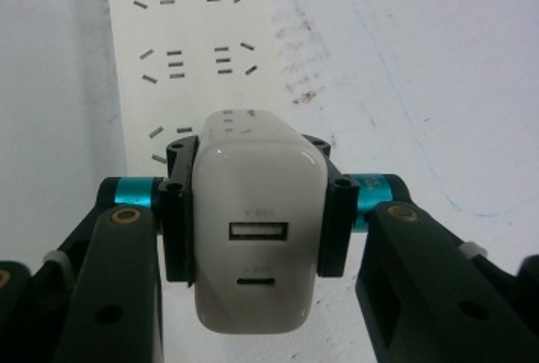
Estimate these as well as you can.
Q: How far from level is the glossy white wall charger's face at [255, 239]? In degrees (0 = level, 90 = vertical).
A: 27 deg.
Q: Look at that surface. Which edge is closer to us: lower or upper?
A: The upper edge.
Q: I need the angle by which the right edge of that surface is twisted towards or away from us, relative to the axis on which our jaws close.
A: Towards us by 1 deg.
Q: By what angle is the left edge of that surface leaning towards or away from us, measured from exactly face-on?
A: Towards us by 6 deg.
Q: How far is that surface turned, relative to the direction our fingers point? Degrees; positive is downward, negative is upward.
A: 0
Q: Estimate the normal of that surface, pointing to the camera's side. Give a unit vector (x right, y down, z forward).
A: x=0.13, y=0.31, z=-0.94
